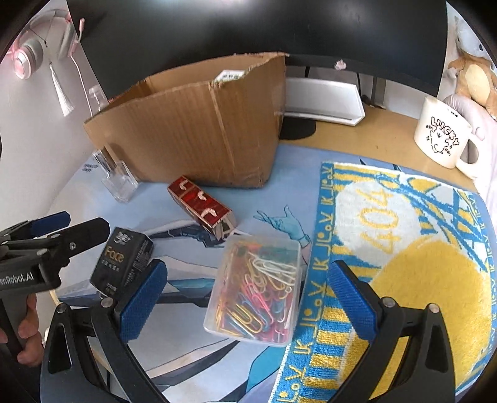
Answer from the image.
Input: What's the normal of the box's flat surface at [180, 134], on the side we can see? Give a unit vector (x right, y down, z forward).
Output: (-0.26, 0.80, -0.55)
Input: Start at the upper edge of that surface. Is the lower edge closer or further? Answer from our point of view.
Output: further
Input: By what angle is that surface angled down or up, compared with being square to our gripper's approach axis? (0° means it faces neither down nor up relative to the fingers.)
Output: down by 42°
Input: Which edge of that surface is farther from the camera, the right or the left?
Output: left
